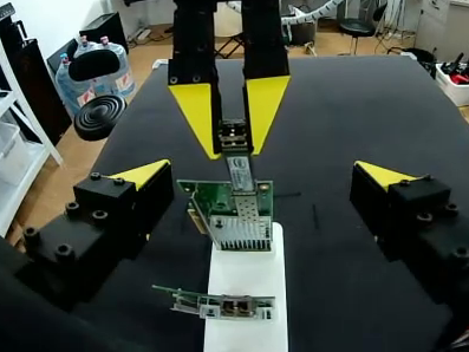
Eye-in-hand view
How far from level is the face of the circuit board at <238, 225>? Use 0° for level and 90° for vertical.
90 degrees
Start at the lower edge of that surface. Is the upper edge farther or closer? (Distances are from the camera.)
Closer
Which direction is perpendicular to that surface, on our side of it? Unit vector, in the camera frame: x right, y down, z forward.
[-0.09, 0.82, -0.56]
